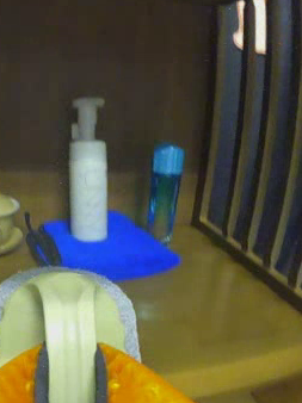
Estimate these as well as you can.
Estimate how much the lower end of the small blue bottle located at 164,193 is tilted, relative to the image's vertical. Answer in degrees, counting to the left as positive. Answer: 6
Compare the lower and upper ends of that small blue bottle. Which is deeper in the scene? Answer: lower
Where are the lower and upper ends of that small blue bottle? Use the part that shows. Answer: 158,243 and 169,144
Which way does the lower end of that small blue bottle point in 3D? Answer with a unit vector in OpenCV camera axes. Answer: x=-0.07, y=0.89, z=0.44
